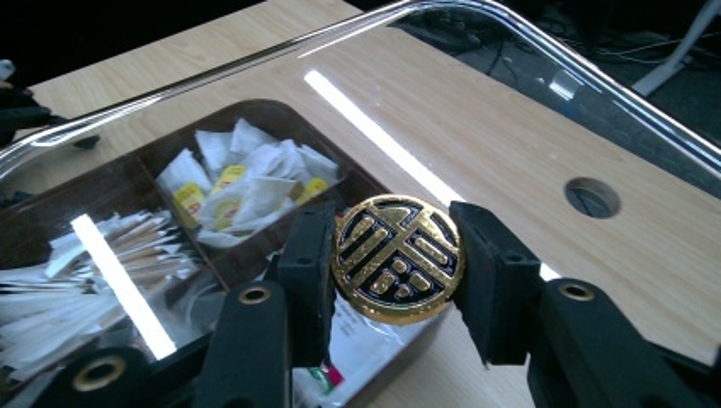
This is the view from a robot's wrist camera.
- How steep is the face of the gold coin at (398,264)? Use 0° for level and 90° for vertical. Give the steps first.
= Normal (right, down, forward): (-0.10, -0.52, -0.85)
Up: (0.00, -0.60, -0.80)
Result: 8°
